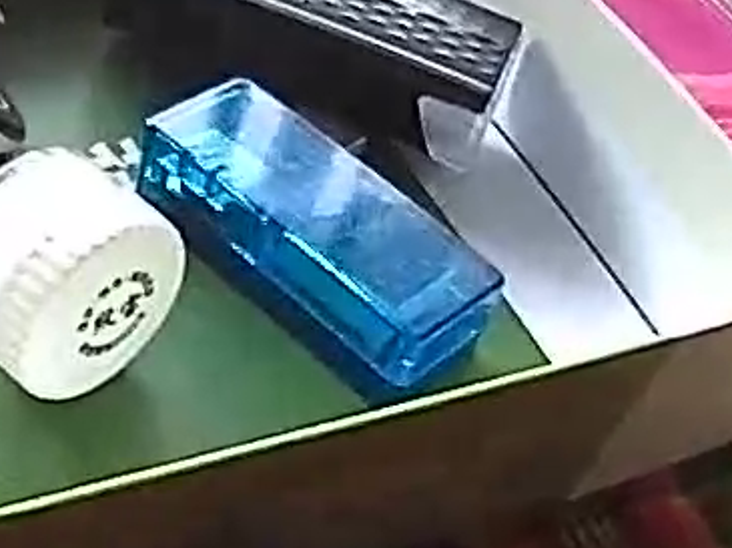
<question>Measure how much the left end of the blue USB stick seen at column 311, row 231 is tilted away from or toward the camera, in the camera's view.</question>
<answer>23° away</answer>
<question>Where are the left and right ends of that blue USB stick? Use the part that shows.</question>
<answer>column 163, row 102 and column 456, row 364</answer>
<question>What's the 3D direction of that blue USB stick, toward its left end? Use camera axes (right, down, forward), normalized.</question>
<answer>(-0.70, -0.63, 0.33)</answer>
